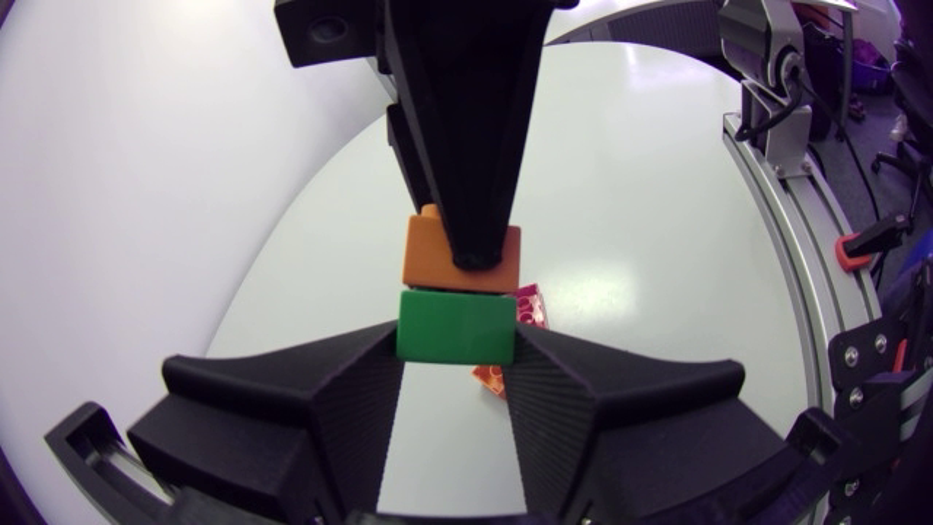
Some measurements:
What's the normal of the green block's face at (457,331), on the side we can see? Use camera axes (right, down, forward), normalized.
(0.05, 0.03, -1.00)
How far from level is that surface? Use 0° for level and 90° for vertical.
49°
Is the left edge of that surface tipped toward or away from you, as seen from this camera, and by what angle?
1° toward
